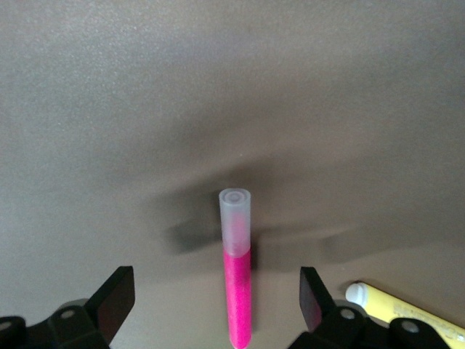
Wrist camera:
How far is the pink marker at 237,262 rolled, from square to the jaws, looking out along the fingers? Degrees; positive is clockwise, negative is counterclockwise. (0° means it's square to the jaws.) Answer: -1
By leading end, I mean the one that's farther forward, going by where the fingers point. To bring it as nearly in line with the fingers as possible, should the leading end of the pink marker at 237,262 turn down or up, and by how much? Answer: turn it up by 65°
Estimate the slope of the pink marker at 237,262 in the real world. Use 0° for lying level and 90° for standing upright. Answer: 1°
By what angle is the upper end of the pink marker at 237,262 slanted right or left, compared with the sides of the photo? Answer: left by 2°
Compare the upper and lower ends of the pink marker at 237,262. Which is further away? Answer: lower
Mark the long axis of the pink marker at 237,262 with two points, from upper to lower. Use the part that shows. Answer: 233,188 and 240,348
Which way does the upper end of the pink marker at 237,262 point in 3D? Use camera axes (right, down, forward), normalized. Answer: [-0.04, -0.87, -0.49]
